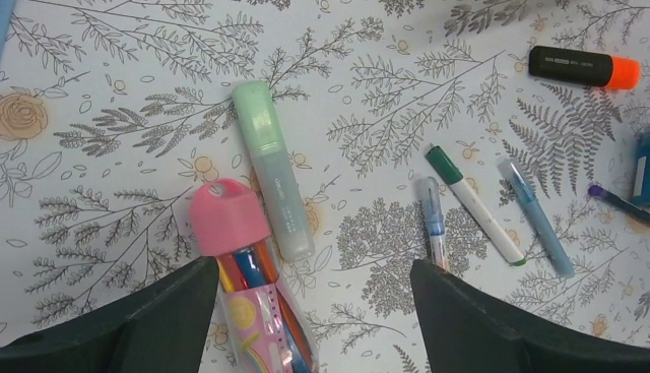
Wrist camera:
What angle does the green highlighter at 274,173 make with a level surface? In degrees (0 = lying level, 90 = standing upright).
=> 3 degrees.
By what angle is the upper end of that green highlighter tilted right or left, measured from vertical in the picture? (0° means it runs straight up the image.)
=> Left by 17 degrees.
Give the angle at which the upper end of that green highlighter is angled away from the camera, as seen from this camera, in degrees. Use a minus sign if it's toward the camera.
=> -2
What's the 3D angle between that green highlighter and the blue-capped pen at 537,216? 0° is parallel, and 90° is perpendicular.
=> 18 degrees.
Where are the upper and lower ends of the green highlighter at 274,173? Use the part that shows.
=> 247,82 and 300,259
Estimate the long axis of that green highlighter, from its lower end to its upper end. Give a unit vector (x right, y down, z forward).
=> x=-0.27, y=-0.96, z=-0.10
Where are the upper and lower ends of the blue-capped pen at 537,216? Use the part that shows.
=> 506,159 and 569,277
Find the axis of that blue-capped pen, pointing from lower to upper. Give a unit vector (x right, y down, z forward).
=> x=-0.55, y=-0.82, z=-0.15
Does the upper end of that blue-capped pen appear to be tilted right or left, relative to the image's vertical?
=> Left.
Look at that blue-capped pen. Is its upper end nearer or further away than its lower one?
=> Nearer.
